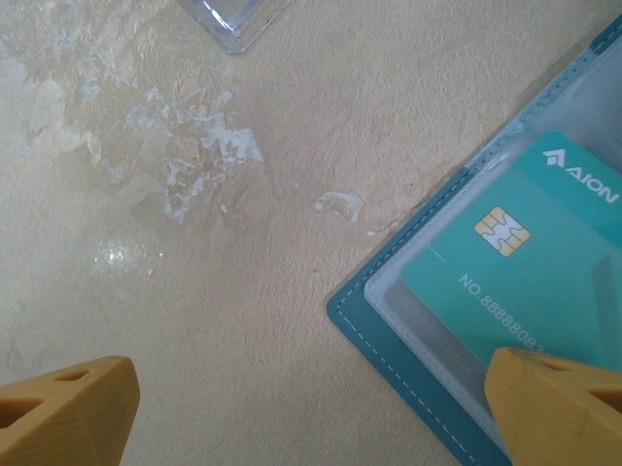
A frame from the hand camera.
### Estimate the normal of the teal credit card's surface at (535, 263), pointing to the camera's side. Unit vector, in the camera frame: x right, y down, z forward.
x=-0.35, y=-0.10, z=-0.93

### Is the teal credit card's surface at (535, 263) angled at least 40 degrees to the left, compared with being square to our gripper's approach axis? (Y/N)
N

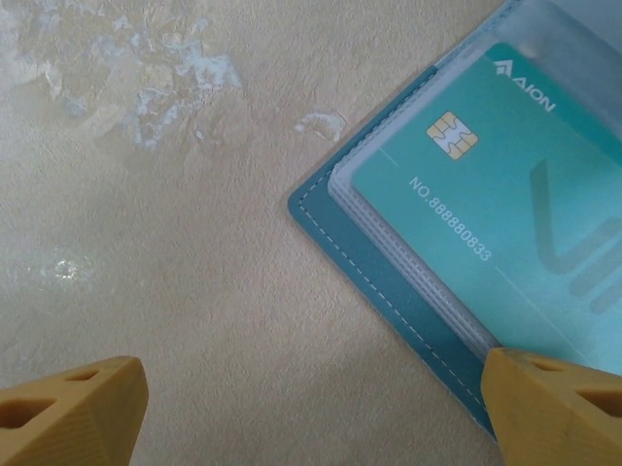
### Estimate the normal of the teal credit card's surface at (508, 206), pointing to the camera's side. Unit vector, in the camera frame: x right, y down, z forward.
x=-0.20, y=-0.04, z=-0.98

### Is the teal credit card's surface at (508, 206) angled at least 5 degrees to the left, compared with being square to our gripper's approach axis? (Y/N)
Y

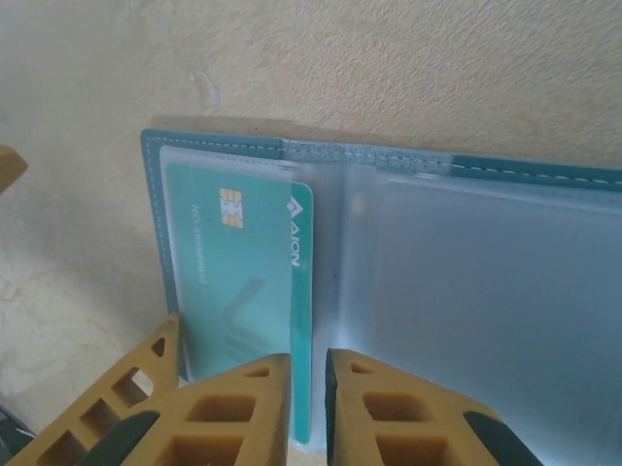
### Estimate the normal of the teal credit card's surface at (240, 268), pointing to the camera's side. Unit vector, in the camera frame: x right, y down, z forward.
x=-0.53, y=0.27, z=-0.81

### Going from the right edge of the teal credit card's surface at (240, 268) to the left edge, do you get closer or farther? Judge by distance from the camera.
farther

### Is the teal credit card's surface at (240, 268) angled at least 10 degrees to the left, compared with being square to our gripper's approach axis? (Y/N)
Y

